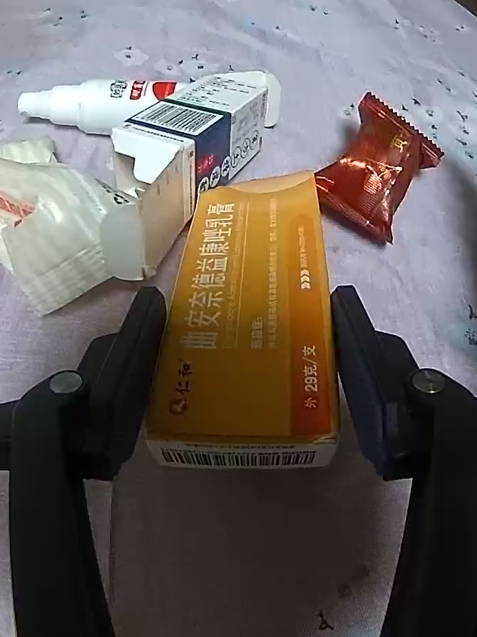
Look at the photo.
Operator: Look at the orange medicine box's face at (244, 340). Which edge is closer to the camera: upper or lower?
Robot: The lower edge.
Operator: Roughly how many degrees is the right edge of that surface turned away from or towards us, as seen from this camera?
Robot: Towards us by 10°.
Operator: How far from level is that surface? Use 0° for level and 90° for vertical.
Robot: 17°.
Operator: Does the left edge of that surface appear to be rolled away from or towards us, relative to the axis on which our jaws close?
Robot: Away from us.
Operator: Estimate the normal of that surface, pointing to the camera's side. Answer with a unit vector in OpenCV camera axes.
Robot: [-0.14, -0.65, -0.75]
